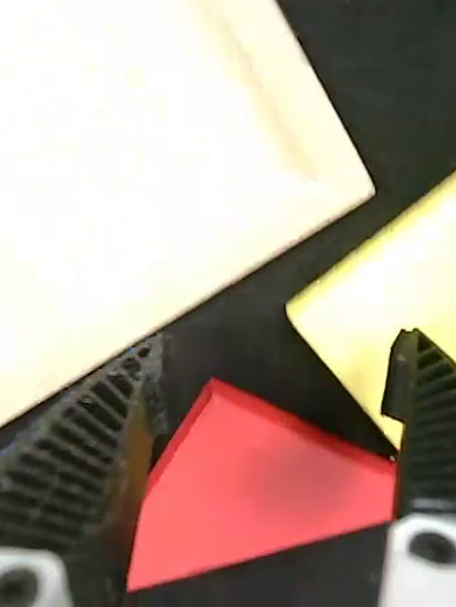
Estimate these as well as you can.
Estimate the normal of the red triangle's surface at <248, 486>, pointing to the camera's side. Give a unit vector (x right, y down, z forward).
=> (0.10, 0.41, -0.91)
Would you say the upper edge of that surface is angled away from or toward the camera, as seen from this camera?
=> toward the camera
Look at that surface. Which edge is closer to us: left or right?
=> the left edge
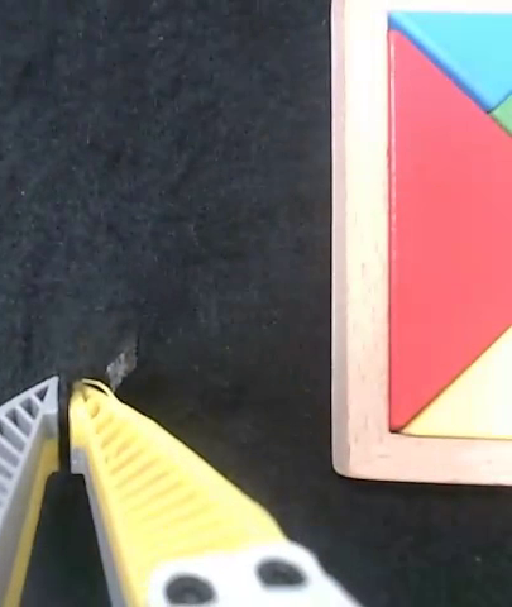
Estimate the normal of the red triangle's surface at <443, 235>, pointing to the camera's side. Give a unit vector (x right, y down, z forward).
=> (0.23, -0.10, -0.97)
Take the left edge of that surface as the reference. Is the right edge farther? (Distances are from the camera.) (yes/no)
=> yes
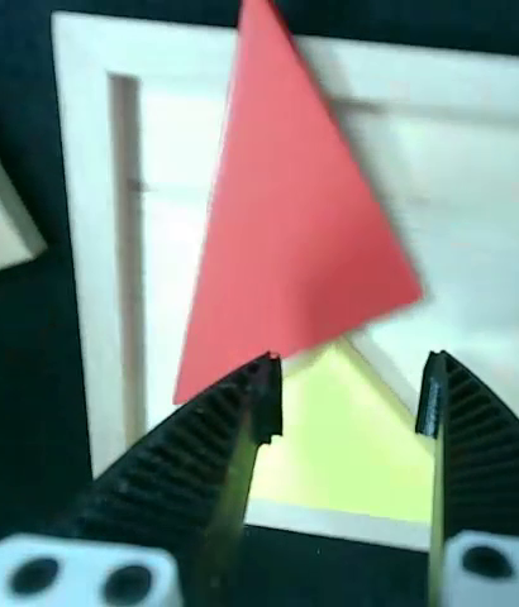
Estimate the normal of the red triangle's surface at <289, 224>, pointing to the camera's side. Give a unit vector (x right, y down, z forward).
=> (-0.16, 0.45, -0.88)
